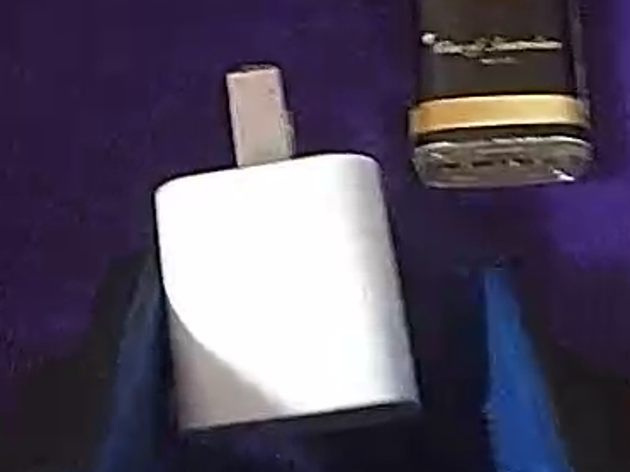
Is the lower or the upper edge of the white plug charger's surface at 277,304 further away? upper
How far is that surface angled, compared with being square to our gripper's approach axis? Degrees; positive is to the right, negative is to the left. -15
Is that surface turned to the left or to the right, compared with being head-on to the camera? left
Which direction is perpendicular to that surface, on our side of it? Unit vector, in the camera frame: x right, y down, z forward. [-0.21, -0.27, -0.94]
